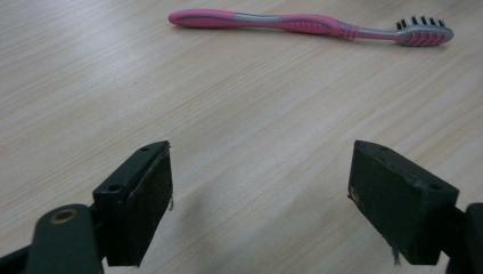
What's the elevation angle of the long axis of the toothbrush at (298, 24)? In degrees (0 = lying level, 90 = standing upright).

1 degree

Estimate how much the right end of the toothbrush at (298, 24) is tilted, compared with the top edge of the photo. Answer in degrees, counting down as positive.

4

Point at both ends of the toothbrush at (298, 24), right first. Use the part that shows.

(453, 35) and (168, 16)

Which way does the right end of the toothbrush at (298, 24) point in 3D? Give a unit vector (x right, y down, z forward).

[0.97, 0.15, -0.19]

